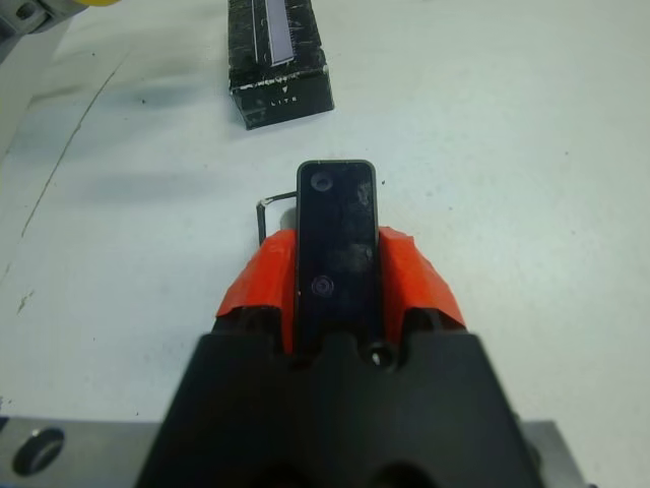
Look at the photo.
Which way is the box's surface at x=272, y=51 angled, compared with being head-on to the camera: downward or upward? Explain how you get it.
Normal (right, down, forward): (-0.17, -0.43, -0.89)
Result: Upward
